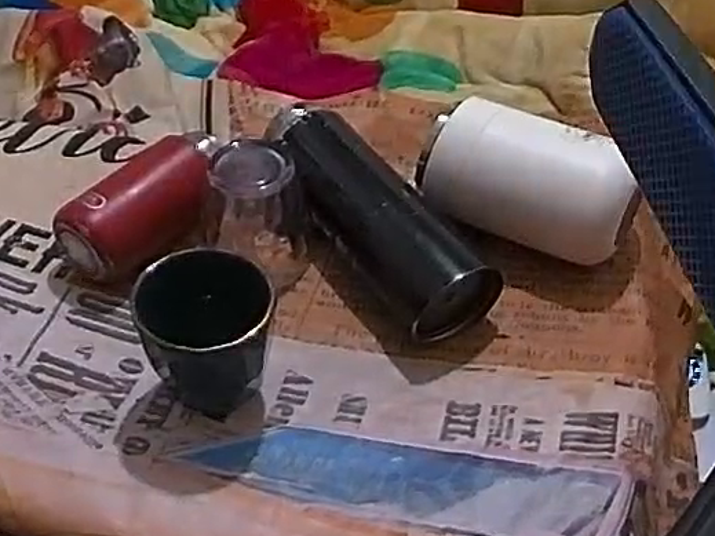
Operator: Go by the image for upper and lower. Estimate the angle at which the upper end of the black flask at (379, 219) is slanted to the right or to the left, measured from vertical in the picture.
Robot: 40 deg left
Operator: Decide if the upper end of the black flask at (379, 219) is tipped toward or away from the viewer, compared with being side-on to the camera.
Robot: away
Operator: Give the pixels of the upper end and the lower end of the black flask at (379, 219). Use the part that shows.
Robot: (288, 107) and (471, 327)
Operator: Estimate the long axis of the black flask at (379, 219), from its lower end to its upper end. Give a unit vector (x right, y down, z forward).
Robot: (-0.48, -0.67, 0.56)
